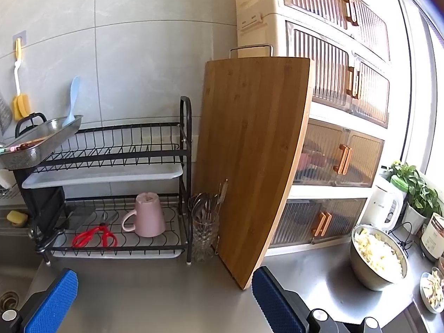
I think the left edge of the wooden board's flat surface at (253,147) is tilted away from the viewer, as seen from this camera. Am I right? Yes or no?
yes

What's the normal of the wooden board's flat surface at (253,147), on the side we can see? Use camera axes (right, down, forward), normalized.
[-0.85, 0.02, -0.53]

